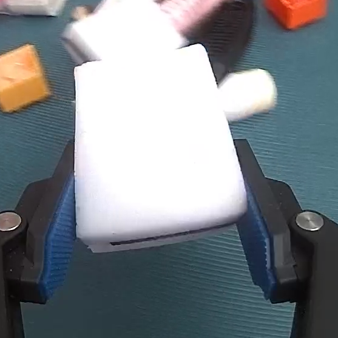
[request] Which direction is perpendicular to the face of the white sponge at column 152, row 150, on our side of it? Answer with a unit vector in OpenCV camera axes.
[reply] (-0.05, -0.35, -0.94)
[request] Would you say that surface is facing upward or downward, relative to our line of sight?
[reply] up
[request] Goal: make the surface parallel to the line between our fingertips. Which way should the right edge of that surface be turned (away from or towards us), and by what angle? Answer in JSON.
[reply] {"turn": "away", "degrees": 5}
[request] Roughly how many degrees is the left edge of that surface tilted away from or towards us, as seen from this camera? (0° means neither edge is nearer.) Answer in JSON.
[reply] {"direction": "away", "degrees": 6}
